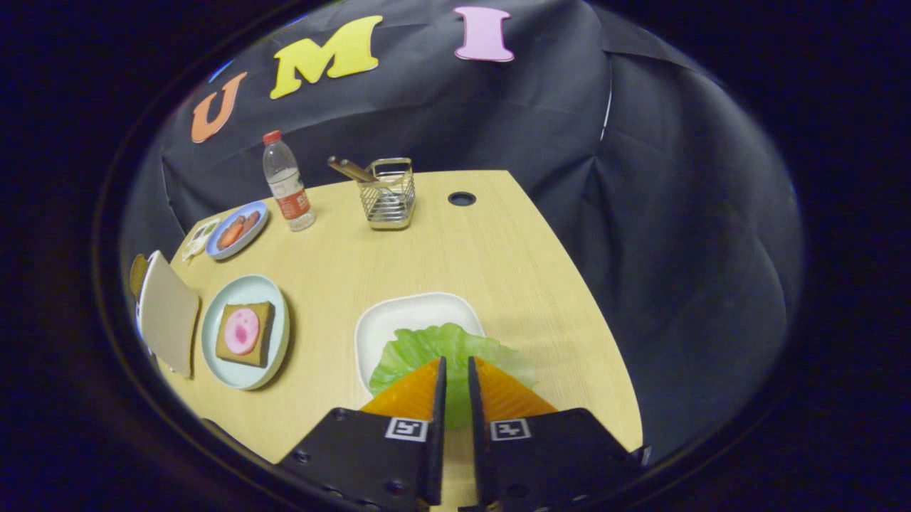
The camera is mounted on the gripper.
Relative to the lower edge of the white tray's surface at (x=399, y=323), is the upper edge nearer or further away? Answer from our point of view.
further away

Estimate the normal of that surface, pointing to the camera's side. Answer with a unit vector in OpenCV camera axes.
[0.05, -0.68, -0.73]

